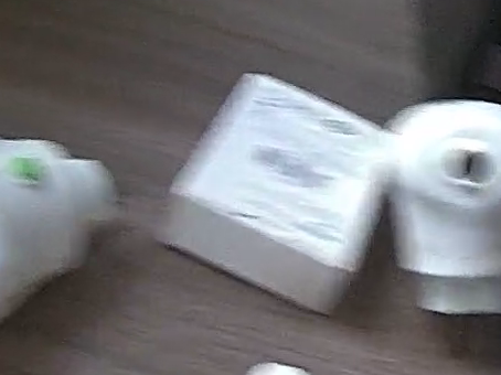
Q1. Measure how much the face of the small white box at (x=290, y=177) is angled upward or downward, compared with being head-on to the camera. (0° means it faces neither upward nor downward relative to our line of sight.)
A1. 47 degrees up

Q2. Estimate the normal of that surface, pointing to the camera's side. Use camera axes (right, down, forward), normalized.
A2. [0.26, -0.69, -0.68]

